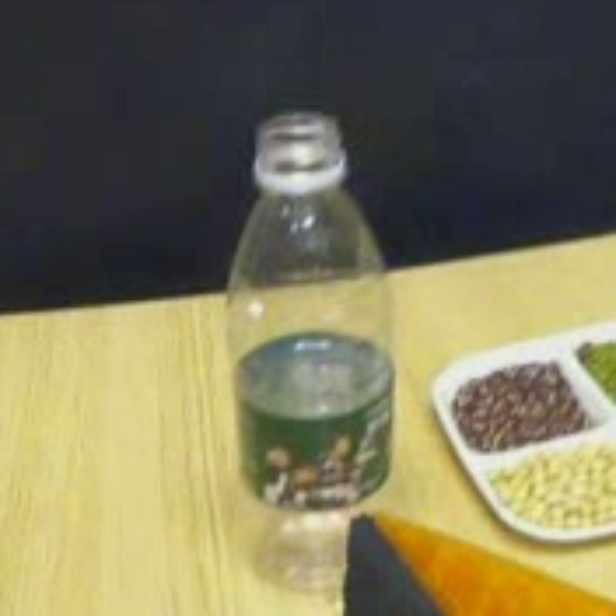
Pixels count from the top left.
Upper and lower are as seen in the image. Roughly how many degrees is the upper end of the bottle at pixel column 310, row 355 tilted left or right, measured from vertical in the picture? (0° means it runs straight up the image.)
2 deg left.

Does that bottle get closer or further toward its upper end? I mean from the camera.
Closer.

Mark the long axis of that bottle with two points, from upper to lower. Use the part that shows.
column 297, row 113 and column 312, row 597

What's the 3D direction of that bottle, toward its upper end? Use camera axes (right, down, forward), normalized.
x=-0.04, y=-0.91, z=-0.41

